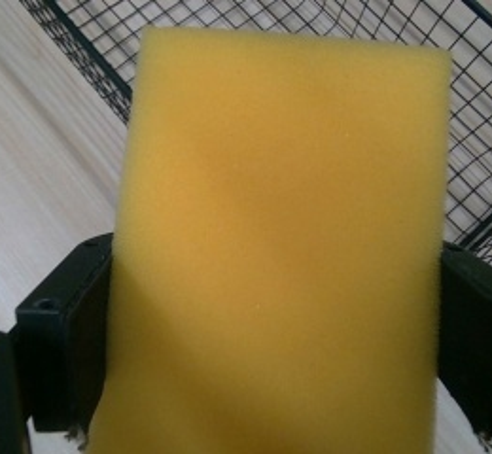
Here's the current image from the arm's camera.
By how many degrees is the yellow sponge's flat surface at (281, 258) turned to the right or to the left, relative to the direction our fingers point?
2° left
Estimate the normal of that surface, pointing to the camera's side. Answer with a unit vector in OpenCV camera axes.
x=0.02, y=-0.05, z=-1.00
